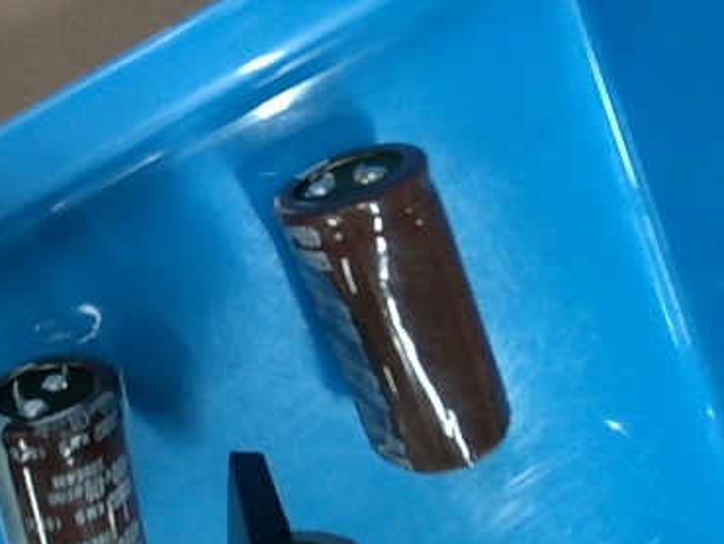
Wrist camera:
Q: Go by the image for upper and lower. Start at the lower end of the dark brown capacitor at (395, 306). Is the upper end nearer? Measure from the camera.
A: yes
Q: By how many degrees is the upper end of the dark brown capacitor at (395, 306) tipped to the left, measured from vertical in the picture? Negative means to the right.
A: 18
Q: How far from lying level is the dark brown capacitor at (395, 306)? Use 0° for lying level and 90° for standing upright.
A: 2°
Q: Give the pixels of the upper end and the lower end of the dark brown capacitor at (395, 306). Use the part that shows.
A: (345, 153) and (447, 470)
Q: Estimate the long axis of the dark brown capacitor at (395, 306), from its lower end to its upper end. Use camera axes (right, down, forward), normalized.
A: [-0.27, -0.85, -0.46]
